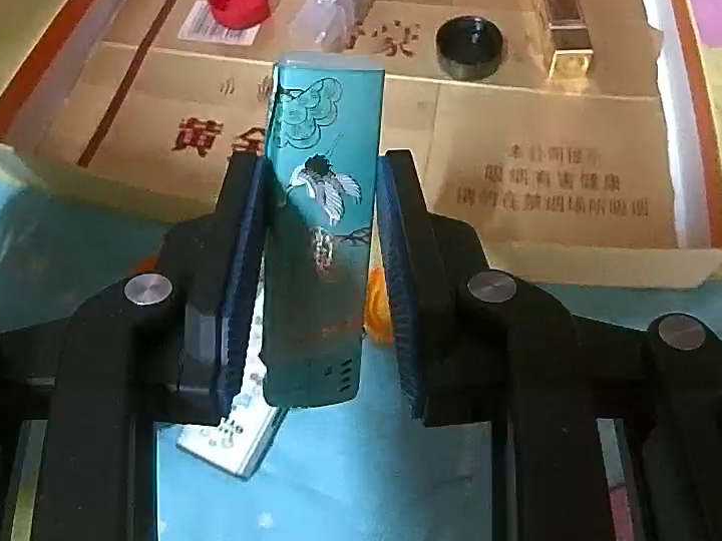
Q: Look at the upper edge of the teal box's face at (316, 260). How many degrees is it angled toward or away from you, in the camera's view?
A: 4 degrees toward.
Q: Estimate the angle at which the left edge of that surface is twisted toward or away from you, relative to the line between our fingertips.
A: 7 degrees toward.
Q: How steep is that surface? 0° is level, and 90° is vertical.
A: 32 degrees.
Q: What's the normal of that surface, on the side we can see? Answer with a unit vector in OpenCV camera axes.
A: x=0.19, y=0.08, z=-0.98
